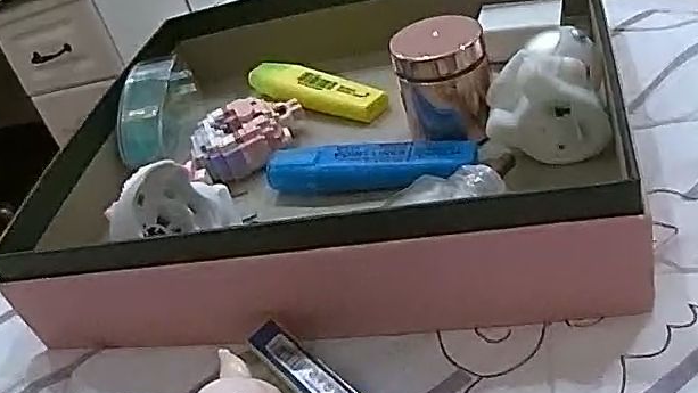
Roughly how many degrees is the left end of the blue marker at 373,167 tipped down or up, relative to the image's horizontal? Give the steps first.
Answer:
Ends: left 265,178; right 480,157
Result: 6° down
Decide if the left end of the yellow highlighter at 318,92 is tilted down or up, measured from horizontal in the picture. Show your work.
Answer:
Ends: left 248,71; right 388,113
Result: Up
